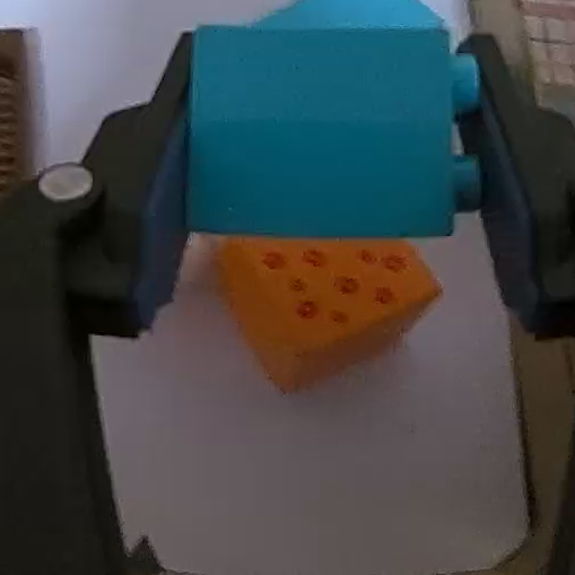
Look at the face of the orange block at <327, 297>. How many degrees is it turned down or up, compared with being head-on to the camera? Up by 19 deg
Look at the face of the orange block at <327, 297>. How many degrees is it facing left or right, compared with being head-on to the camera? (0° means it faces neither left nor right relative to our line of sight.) Right by 10 deg
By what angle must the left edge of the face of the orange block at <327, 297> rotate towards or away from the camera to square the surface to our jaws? Turn it away from the camera by 9 deg
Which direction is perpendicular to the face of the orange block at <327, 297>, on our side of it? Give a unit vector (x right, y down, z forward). (0.11, -0.34, -0.93)
